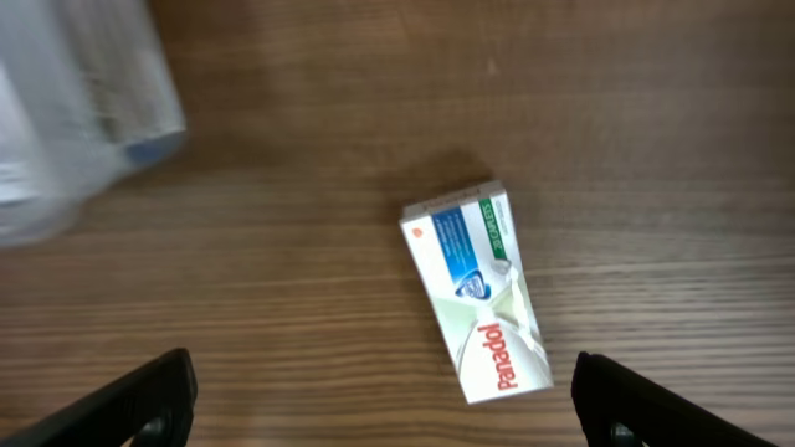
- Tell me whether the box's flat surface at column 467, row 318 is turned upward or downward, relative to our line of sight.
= down
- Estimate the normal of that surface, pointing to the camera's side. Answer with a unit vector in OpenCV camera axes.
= (-0.10, 0.38, -0.92)
